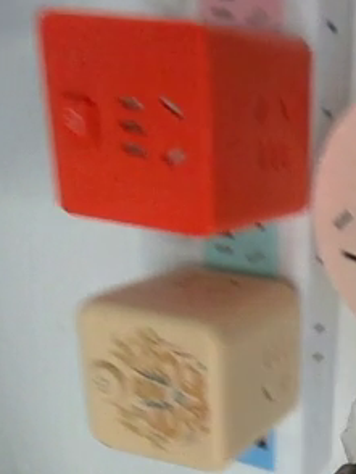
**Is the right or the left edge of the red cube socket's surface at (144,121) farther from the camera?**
The left edge.

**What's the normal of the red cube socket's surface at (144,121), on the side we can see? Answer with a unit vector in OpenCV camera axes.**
(-0.62, 0.15, -0.77)

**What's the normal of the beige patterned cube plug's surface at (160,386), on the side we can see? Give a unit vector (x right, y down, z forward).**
(-0.58, 0.17, -0.80)

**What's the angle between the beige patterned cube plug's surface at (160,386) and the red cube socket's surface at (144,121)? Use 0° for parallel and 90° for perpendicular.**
2 deg.

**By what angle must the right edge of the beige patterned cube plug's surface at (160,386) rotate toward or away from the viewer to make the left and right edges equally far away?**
Turn it away from the viewer by 39 deg.

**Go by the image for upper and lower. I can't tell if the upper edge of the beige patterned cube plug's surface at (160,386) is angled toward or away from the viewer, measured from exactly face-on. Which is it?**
Toward the viewer.

